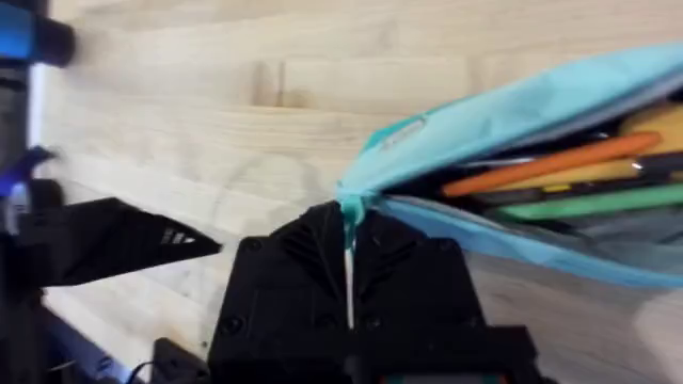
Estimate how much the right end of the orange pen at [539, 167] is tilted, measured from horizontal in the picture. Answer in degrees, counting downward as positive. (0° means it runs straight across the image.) -14
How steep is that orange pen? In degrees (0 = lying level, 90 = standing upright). 0°.
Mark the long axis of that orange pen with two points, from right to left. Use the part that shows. [660, 136] and [442, 192]
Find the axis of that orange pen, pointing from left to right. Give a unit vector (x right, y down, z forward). x=0.81, y=-0.24, z=-0.53
